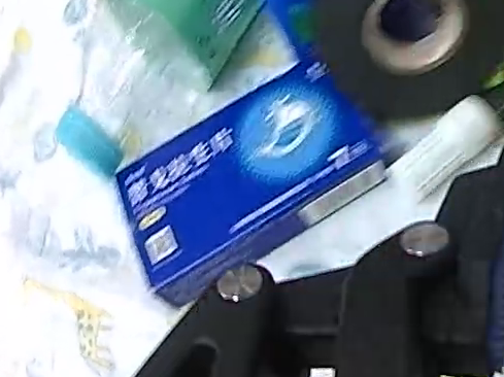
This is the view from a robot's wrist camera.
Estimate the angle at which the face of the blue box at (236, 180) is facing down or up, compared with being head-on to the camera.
28 degrees up.

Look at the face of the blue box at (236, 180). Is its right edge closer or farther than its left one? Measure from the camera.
Closer.

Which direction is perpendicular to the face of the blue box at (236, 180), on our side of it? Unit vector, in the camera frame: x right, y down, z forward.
[-0.40, -0.41, -0.82]

